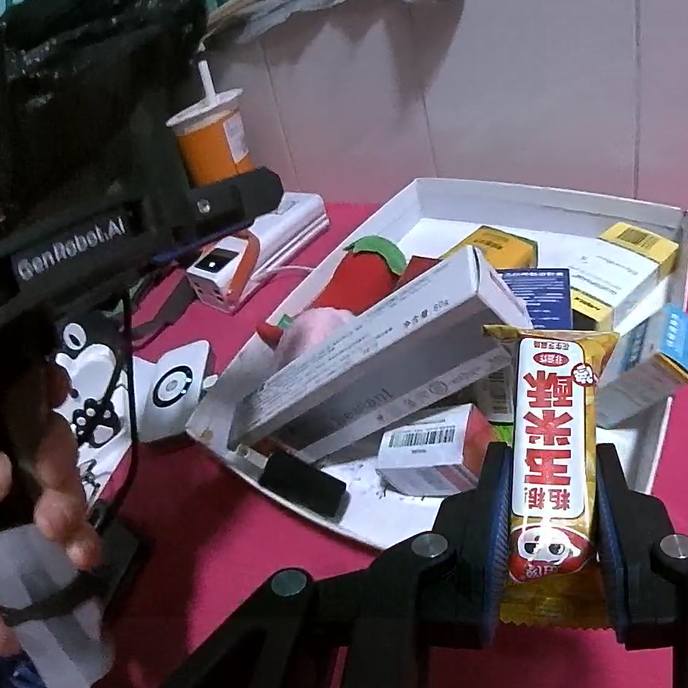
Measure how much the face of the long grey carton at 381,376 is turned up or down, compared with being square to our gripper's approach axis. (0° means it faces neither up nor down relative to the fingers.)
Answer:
33° down.
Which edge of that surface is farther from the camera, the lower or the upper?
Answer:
Lower.
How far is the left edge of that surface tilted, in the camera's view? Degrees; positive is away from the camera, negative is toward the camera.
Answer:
4
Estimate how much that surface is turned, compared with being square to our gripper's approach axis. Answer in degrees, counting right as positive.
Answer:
12
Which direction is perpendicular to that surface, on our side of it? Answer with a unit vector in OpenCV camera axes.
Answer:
[-0.11, 0.74, -0.66]
